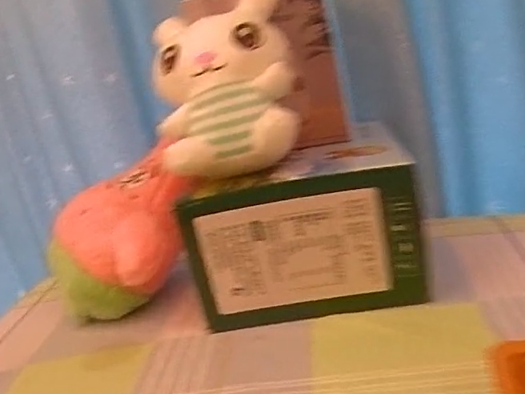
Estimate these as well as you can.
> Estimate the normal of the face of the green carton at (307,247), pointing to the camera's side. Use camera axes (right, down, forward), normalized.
(-0.10, 0.22, -0.97)
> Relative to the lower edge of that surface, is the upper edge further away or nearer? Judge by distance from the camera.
nearer
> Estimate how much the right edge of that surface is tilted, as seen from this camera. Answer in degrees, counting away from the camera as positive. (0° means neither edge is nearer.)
-2
